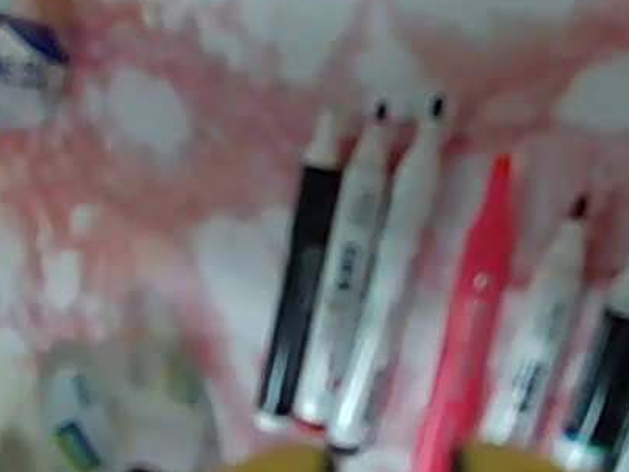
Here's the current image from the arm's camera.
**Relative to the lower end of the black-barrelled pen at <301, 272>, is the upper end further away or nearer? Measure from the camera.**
nearer

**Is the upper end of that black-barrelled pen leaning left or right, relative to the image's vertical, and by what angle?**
11 degrees right

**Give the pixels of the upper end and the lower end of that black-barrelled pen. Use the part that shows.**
<333, 113> and <270, 429>

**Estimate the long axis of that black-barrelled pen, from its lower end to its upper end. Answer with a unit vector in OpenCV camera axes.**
[0.20, -0.97, -0.17]

